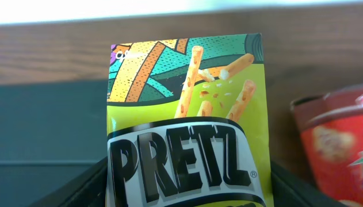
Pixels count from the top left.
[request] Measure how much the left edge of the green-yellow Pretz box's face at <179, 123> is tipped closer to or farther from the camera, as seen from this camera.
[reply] 5° farther
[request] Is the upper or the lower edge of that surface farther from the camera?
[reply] upper
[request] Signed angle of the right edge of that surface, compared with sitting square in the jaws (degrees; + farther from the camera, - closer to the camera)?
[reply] -3
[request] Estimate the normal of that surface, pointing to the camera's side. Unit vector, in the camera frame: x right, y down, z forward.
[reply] (-0.06, -0.32, -0.95)
